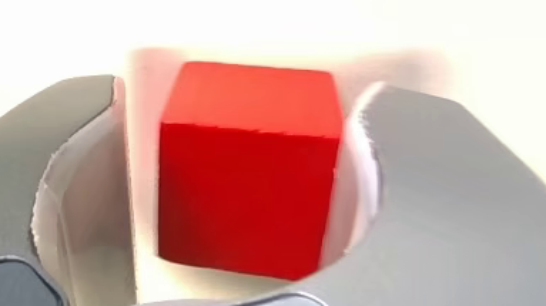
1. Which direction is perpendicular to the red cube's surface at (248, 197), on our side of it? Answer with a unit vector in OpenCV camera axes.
(-0.03, 0.44, -0.90)
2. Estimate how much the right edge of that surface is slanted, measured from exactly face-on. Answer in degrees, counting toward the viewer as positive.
5
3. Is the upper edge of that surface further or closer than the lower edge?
Closer
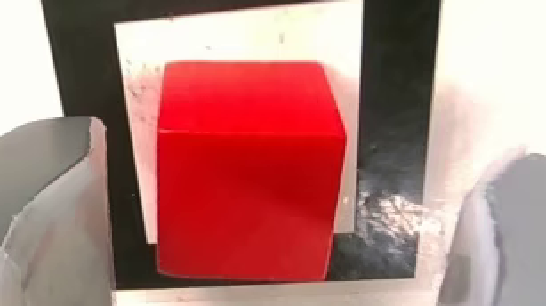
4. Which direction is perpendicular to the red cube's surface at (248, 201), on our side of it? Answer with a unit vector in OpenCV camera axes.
(0.05, 0.48, -0.87)
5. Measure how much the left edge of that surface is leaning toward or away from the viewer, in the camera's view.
Toward the viewer by 1°
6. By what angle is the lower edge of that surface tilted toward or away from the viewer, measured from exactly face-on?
Away from the viewer by 33°
